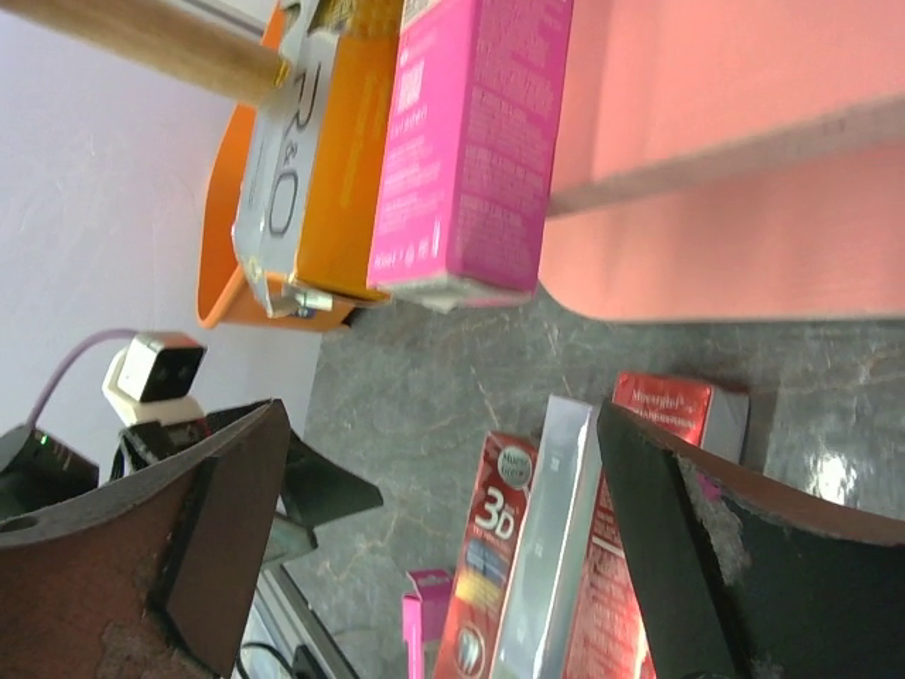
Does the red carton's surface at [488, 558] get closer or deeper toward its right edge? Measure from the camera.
Closer
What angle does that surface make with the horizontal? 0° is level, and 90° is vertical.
1°
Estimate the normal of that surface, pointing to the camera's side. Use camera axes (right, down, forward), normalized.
x=-0.80, y=-0.17, z=-0.58
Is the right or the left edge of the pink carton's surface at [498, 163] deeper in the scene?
Right
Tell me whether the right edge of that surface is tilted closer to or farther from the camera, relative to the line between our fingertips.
Farther
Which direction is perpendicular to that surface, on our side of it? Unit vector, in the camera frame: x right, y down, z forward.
x=0.53, y=0.01, z=-0.85
